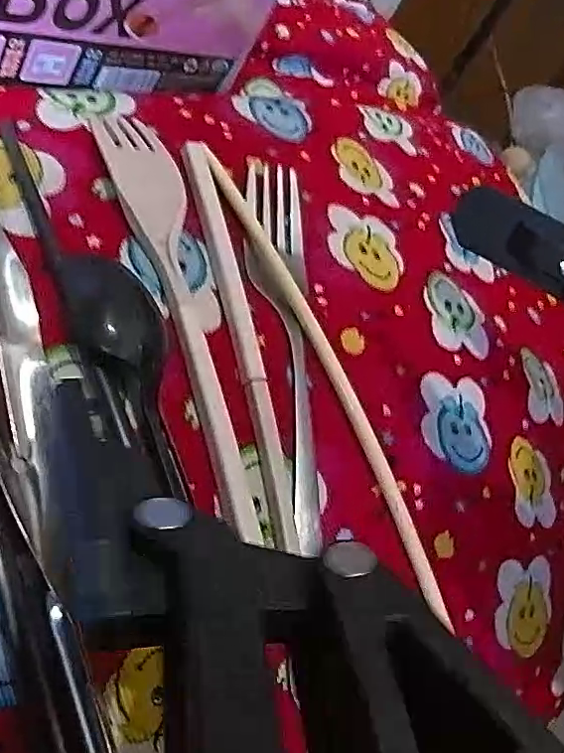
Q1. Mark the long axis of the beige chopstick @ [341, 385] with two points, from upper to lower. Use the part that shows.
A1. [200, 144] and [448, 636]

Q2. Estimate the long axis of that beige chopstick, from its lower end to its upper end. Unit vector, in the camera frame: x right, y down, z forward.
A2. (-0.47, -0.87, 0.15)

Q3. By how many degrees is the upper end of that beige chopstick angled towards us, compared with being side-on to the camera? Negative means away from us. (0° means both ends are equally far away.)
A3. -6

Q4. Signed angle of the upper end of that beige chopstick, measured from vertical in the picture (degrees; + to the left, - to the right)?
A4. 27

